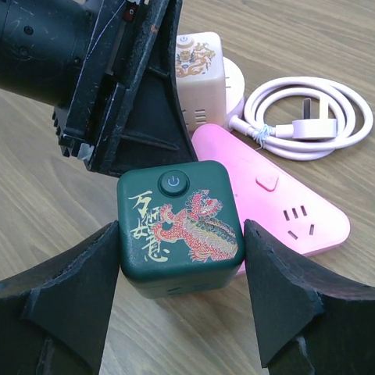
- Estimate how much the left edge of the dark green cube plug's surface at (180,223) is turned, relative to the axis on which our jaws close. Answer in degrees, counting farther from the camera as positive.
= -2
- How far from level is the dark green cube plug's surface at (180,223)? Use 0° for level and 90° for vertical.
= 10 degrees.
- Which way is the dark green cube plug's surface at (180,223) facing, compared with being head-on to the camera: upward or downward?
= Upward.
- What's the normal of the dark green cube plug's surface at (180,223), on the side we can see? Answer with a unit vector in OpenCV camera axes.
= (0.01, -0.45, -0.89)
